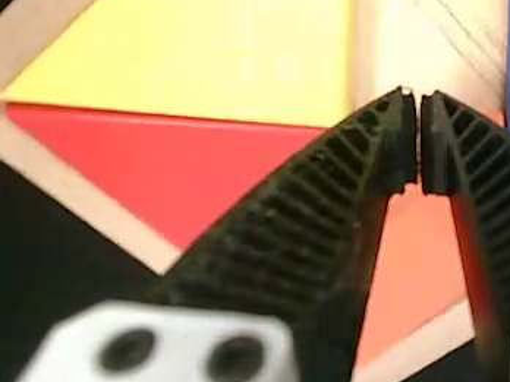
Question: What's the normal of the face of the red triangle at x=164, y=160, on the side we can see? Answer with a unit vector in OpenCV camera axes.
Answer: x=-0.22, y=0.66, z=-0.72

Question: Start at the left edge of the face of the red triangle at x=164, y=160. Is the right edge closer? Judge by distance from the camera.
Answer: yes

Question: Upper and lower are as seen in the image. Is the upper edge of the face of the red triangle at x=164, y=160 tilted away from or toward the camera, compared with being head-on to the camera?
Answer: toward the camera

